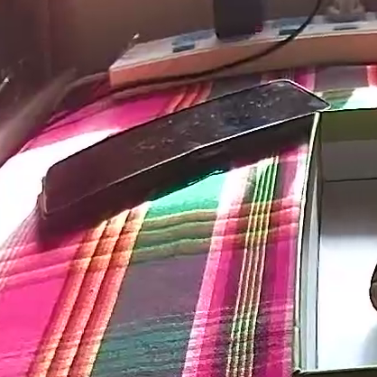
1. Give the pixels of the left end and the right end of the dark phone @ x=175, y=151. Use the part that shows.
x=34, y=222 and x=325, y=97
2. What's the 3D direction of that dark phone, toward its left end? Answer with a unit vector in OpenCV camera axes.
(-0.91, 0.36, -0.20)
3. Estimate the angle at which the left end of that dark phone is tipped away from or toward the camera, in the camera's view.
toward by 12°
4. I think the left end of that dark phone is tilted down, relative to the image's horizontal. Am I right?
yep
